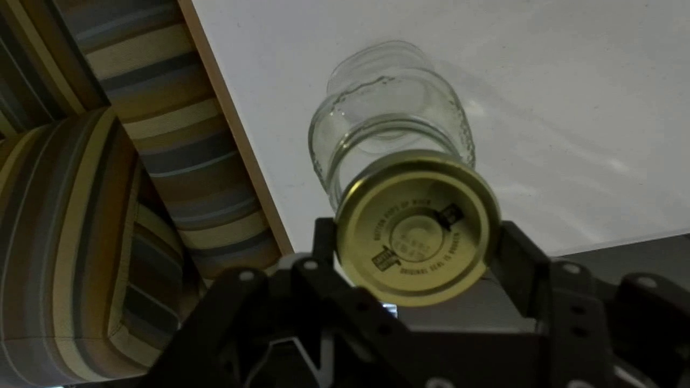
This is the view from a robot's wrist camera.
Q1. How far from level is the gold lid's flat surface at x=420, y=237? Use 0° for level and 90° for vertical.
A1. 14 deg

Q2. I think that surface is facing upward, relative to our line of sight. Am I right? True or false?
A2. false

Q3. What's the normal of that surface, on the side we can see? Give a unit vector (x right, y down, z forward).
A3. (-0.03, 0.25, -0.97)

